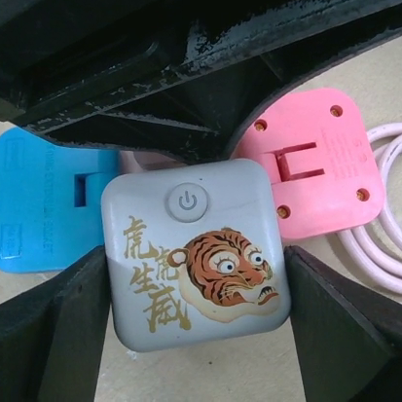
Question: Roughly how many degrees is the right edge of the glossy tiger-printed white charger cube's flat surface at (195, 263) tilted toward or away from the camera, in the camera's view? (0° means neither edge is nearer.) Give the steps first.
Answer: Normal (right, down, forward): x=0.03, y=-0.14, z=-0.99
Result: Away from the camera by 1°.

